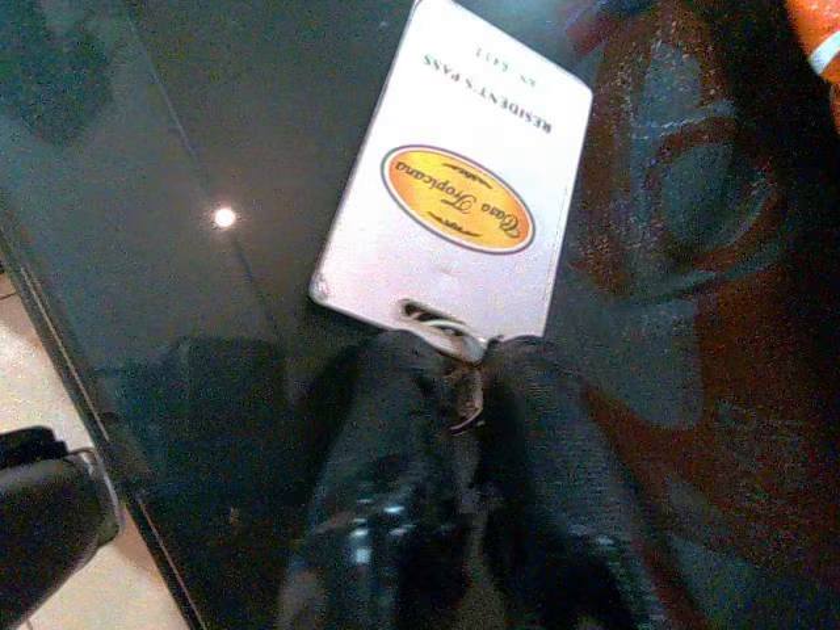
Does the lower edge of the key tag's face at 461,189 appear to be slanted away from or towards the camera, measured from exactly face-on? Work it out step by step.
Normal (right, down, forward): x=0.38, y=-0.24, z=-0.89
Result: Towards the camera
